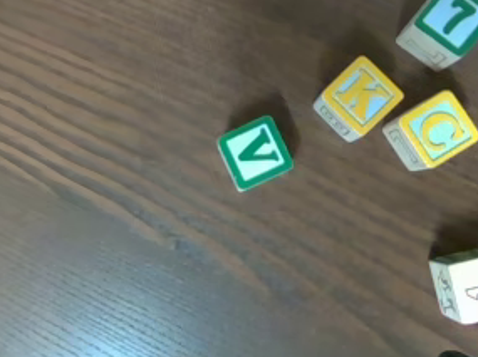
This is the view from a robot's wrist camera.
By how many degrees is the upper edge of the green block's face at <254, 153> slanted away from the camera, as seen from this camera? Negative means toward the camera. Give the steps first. Normal (right, down, forward): (0.02, -0.03, -1.00)
Result: 5
